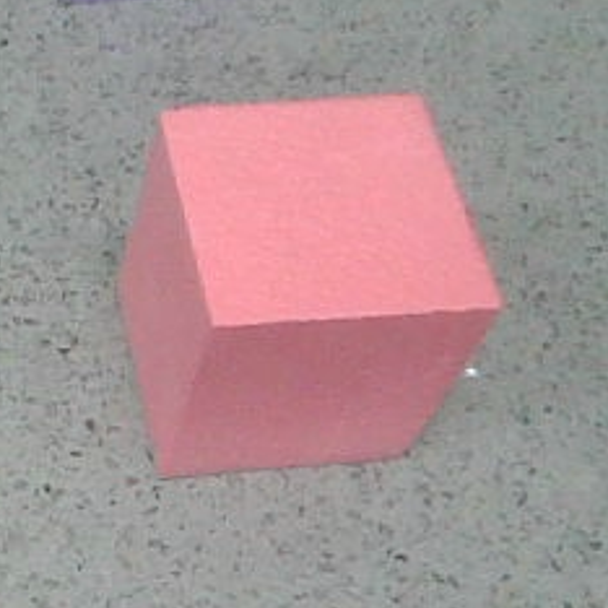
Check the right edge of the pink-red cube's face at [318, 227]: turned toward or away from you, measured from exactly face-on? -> away
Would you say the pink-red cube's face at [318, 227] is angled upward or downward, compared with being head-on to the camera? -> up
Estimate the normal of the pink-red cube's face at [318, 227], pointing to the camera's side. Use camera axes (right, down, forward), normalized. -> (0.25, -0.61, -0.75)
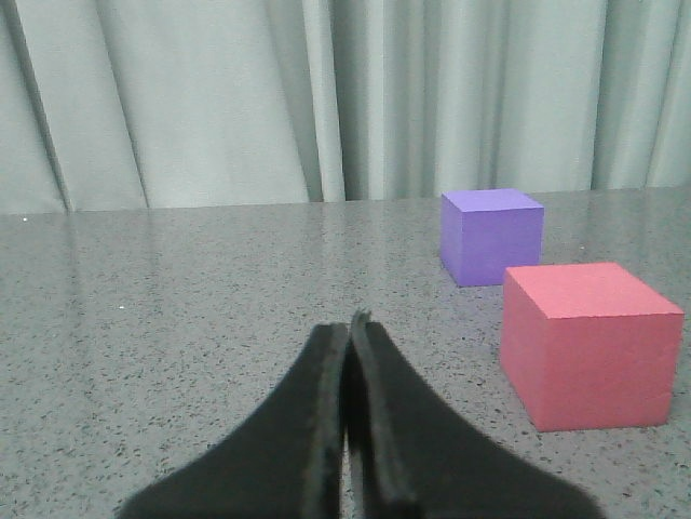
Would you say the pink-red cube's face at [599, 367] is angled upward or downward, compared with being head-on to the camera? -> down
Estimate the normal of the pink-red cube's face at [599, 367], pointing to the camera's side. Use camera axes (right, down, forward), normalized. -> (0.01, 0.33, -0.94)
